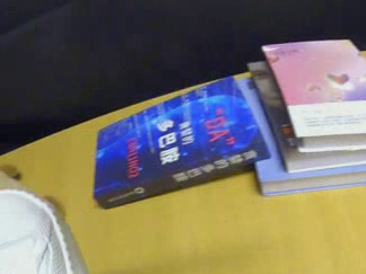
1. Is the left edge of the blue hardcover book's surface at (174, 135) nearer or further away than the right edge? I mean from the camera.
Further away.
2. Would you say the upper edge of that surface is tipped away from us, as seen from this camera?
Yes.
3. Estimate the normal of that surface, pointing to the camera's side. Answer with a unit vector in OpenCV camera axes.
(-0.43, -0.66, -0.61)
